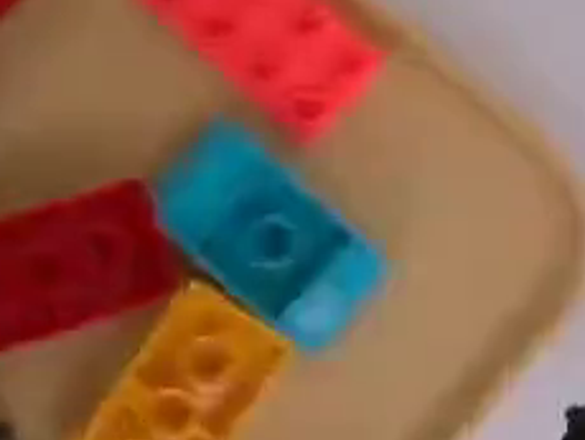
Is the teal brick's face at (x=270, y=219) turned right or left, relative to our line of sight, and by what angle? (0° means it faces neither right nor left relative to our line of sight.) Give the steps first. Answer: Normal (right, down, forward): (0.09, 0.01, -1.00)
Result: 4° right.
